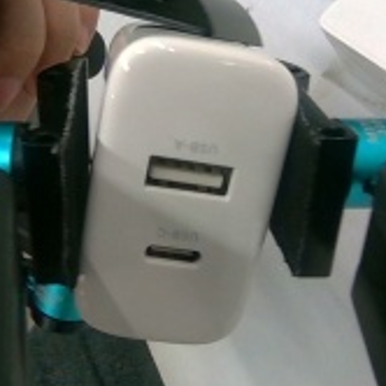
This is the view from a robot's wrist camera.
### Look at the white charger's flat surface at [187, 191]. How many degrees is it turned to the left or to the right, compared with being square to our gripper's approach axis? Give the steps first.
Normal (right, down, forward): [0.13, 0.34, -0.93]
Fingers: [-0.12, -0.43, 0.90]
Result: 0 deg

